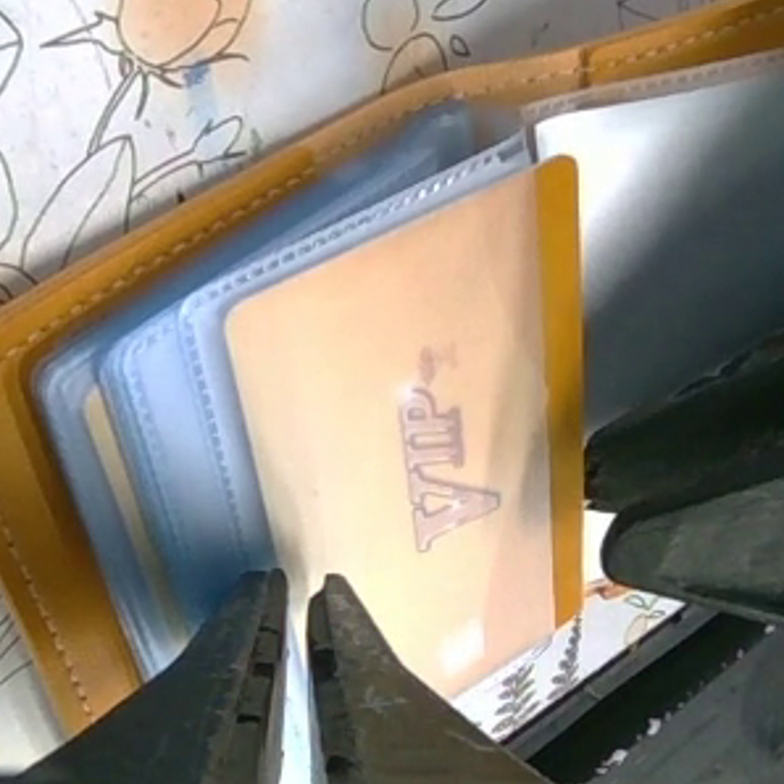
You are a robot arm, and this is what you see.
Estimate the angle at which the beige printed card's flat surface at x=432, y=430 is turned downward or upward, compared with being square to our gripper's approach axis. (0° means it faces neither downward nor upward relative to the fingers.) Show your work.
Normal (right, down, forward): (0.58, 0.40, -0.71)
Fingers: (-0.05, -0.73, 0.68)
Result: up by 19°
